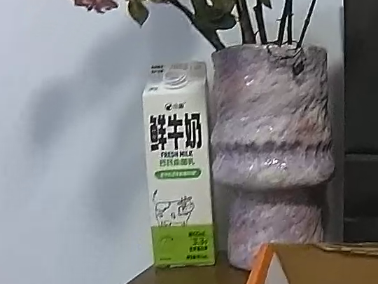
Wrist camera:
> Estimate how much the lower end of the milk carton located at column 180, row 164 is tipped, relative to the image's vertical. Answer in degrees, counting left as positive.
-2
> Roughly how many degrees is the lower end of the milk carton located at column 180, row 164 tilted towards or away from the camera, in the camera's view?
4 degrees away from the camera
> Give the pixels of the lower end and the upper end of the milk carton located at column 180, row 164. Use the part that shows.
column 185, row 266 and column 177, row 63
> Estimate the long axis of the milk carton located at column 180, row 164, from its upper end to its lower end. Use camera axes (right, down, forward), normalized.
[0.04, 1.00, 0.03]
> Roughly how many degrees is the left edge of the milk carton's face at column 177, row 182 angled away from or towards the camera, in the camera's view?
9 degrees away from the camera
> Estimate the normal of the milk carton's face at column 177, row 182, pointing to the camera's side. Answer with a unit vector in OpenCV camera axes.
[-0.13, 0.04, -0.99]
